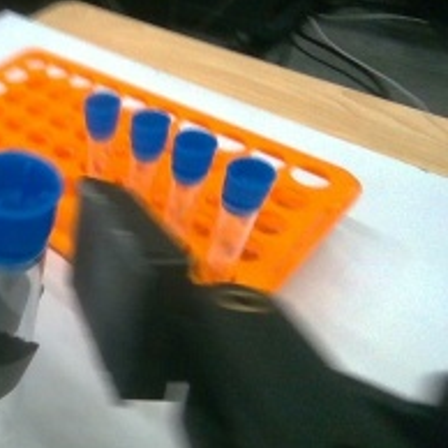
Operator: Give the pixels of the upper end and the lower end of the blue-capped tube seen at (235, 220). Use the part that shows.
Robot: (256, 157) and (214, 280)
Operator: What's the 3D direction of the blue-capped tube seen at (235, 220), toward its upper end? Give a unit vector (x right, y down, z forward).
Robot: x=0.18, y=-0.61, z=-0.77
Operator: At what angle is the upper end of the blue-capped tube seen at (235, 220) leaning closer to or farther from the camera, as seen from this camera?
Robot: 50 deg closer to the camera
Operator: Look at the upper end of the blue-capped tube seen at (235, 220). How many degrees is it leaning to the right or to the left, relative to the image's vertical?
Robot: 19 deg to the right
